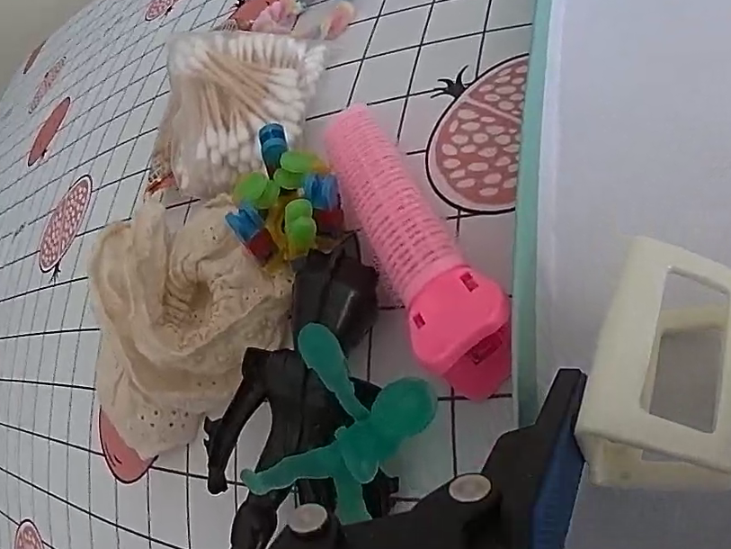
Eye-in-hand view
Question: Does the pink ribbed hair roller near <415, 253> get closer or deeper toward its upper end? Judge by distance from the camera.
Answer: deeper

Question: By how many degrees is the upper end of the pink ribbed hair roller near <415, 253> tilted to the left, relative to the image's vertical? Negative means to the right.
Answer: 29

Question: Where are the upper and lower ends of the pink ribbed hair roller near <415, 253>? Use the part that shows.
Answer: <342, 110> and <500, 390>

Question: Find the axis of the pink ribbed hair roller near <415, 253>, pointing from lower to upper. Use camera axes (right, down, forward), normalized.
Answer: [-0.35, -0.70, 0.63]

